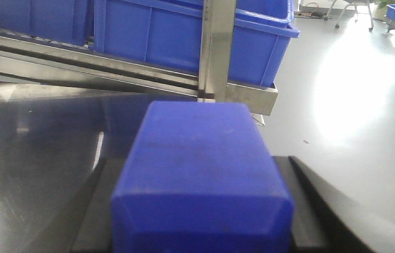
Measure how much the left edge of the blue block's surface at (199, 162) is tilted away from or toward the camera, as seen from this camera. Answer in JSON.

{"direction": "toward", "degrees": 3}

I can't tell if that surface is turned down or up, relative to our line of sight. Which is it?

Up

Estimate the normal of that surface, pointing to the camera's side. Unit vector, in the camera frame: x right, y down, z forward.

x=0.03, y=-0.89, z=-0.45

